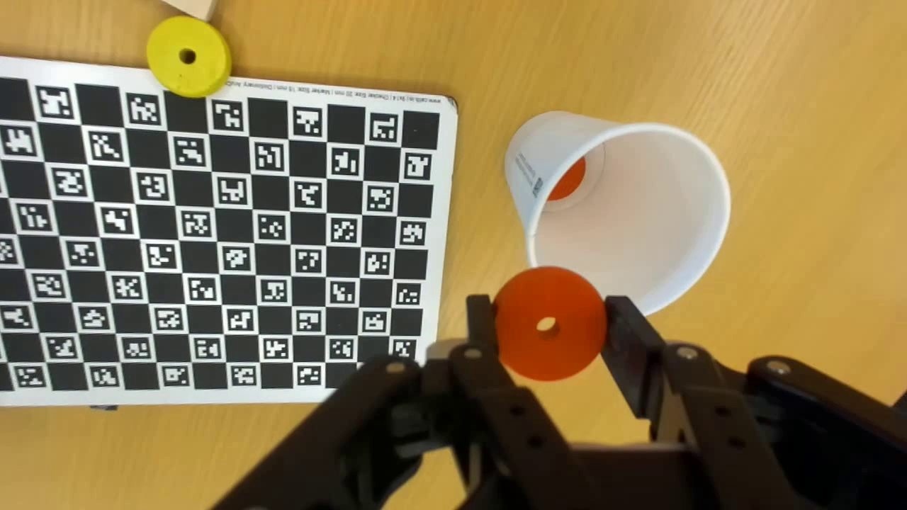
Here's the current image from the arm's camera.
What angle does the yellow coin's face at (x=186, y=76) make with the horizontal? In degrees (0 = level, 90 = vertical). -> 13°.
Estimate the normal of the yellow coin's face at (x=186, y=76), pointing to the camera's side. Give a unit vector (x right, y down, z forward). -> [0.13, 0.18, -0.97]
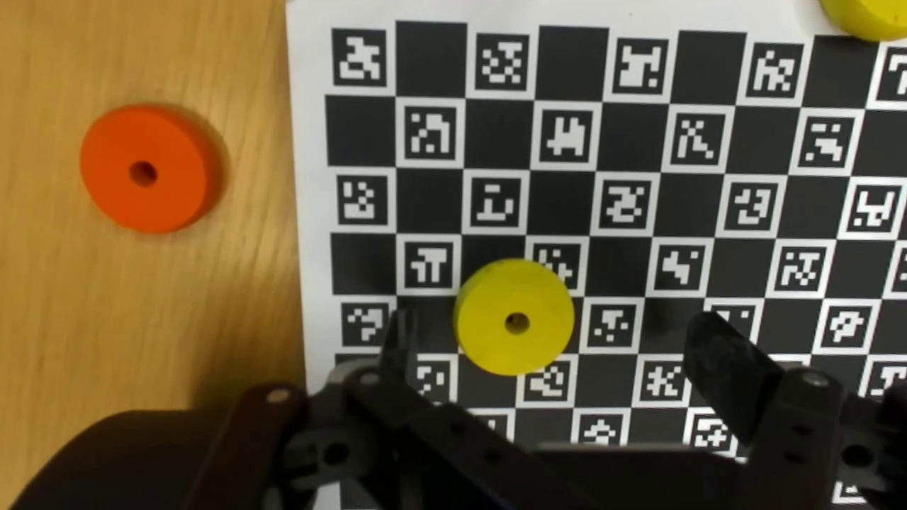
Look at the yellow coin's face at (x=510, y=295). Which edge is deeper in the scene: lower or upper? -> The lower edge.
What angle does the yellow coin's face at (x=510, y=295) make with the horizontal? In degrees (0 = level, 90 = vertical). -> 1°.
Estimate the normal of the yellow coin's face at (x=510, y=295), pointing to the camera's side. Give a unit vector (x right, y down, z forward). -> [0.04, 0.23, -0.97]
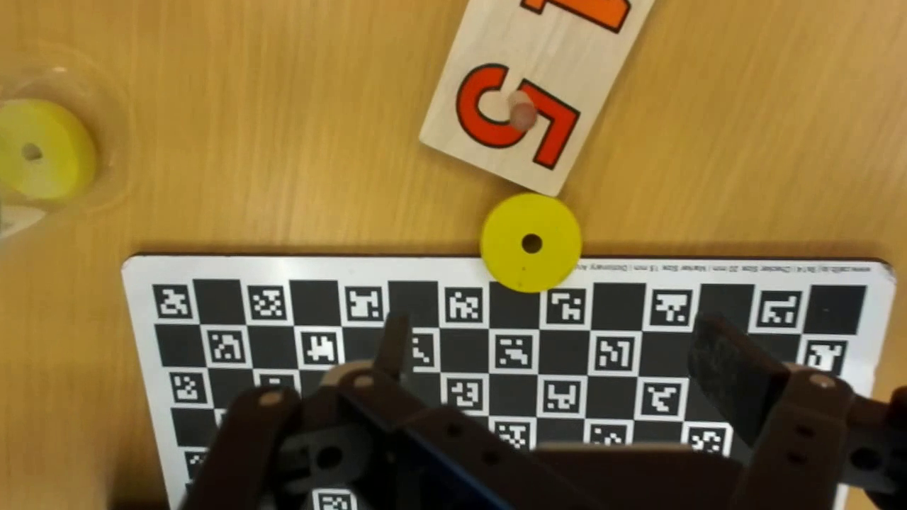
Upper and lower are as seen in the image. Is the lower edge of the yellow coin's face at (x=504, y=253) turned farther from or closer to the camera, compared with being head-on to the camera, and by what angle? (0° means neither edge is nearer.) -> 3° farther from the camera.
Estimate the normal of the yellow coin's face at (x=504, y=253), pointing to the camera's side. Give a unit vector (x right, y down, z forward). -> [-0.08, 0.06, -0.99]
